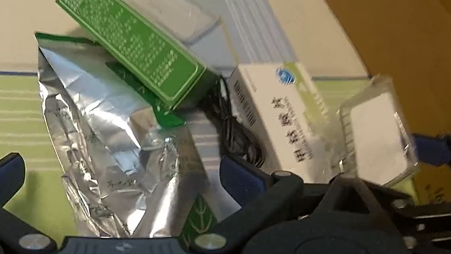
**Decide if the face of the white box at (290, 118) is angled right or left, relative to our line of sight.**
right

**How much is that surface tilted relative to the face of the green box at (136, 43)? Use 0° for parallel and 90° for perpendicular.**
44 degrees

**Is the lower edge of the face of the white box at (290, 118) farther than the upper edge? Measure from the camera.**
nope

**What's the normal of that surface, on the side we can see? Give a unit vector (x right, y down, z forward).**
(0.37, -0.50, -0.78)

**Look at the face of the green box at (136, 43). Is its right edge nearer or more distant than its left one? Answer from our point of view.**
nearer

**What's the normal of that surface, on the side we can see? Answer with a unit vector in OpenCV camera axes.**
(-0.09, 0.04, -1.00)

